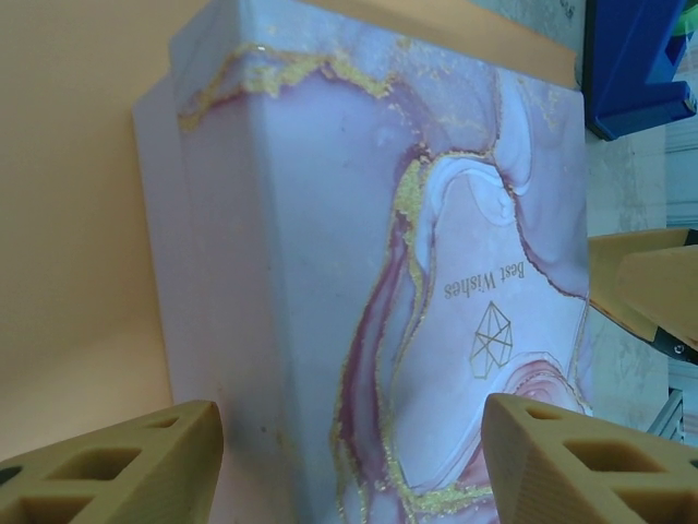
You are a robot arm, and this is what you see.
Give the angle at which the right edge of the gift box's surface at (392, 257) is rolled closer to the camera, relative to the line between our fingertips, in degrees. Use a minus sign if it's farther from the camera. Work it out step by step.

Normal (right, down, forward): [0.68, 0.03, -0.73]
Line between the fingertips: [1.00, 0.01, 0.00]
Result: -43

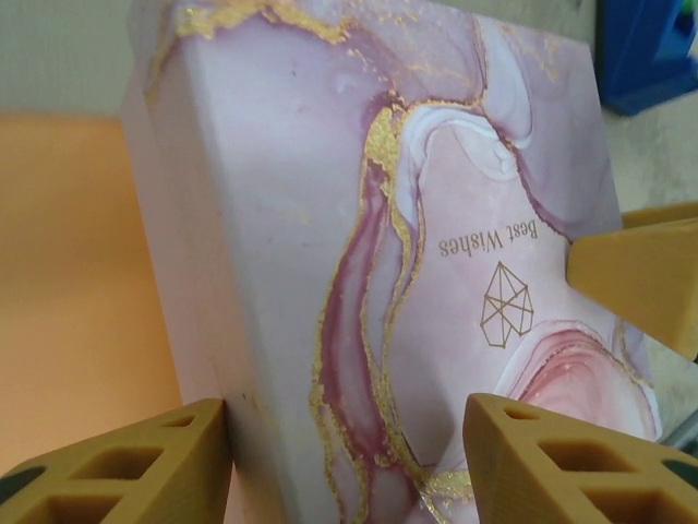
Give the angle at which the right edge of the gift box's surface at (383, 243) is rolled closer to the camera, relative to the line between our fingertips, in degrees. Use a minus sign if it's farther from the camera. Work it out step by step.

Normal (right, down, forward): [0.59, -0.09, -0.80]
Line between the fingertips: [1.00, 0.01, 0.00]
Result: -36

